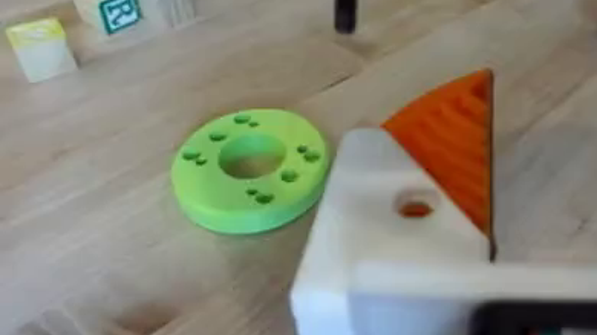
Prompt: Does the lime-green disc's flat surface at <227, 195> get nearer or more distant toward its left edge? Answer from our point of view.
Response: more distant

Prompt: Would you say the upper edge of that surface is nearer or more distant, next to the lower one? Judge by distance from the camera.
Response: more distant

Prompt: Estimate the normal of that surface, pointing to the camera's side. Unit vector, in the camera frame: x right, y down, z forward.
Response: [-0.09, -0.68, -0.73]

